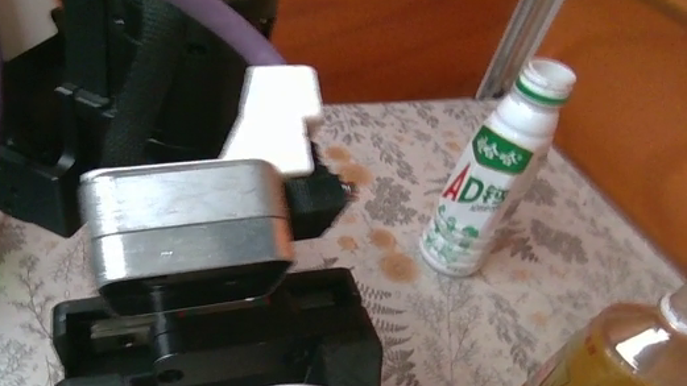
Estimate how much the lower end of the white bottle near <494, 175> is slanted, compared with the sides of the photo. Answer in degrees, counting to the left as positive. 28
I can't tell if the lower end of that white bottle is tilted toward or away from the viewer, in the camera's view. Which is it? Away.
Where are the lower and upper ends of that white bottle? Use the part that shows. <441, 272> and <554, 61>
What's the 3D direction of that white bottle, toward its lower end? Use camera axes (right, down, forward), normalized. [-0.24, 0.81, 0.53]
